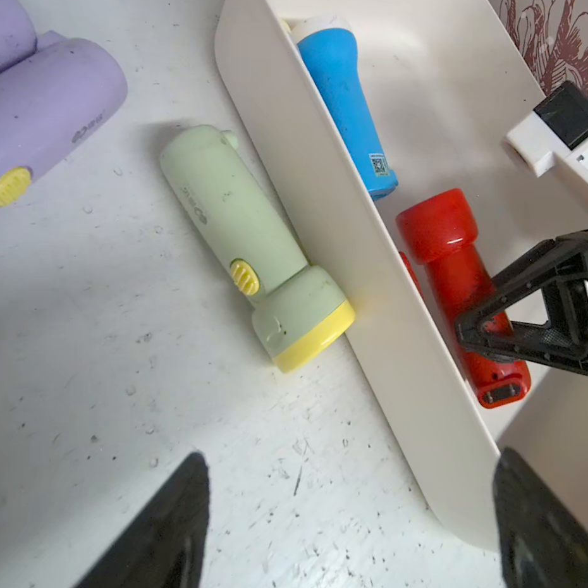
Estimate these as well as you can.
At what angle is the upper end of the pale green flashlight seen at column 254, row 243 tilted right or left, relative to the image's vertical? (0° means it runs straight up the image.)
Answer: 33° left.
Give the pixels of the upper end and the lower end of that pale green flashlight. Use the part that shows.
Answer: column 182, row 131 and column 324, row 350
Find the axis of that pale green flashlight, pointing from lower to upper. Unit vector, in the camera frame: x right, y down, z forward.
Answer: (-0.57, -0.82, 0.06)
